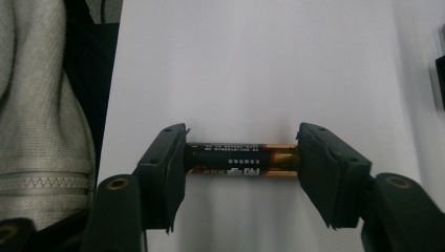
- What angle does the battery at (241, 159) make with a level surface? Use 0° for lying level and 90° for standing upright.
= 0°.
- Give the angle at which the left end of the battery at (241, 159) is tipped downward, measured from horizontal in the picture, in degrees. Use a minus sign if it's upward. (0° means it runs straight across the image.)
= -2
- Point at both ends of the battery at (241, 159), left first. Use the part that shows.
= (184, 157) and (299, 161)
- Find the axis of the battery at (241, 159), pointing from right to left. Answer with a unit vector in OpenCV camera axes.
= (-1.00, -0.03, 0.02)
